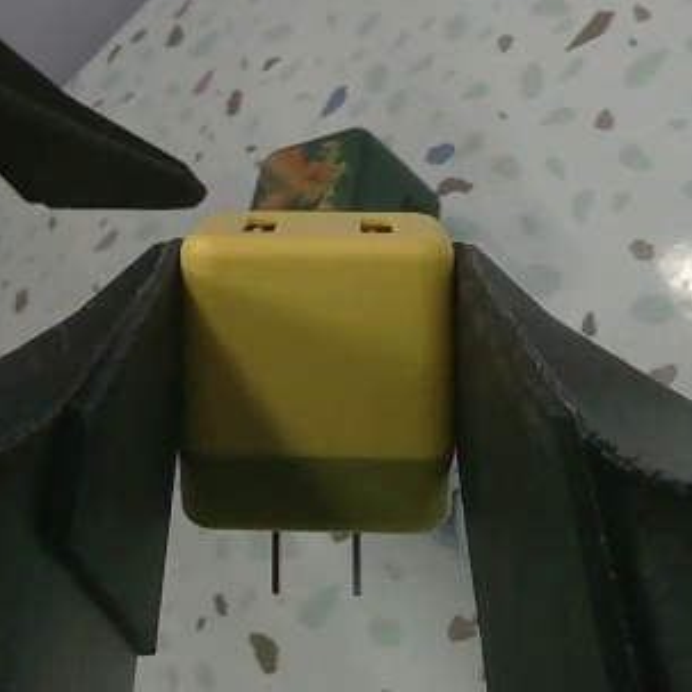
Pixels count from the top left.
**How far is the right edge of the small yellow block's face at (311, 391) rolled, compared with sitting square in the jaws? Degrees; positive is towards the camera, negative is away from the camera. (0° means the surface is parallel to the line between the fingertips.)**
4

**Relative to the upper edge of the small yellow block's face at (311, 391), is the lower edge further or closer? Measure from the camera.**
further

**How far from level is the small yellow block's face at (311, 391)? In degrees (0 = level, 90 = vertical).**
50°

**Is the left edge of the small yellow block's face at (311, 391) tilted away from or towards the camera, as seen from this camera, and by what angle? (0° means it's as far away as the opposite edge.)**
away by 5°

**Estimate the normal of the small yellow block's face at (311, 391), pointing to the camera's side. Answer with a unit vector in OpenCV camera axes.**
(-0.05, 0.28, -0.96)

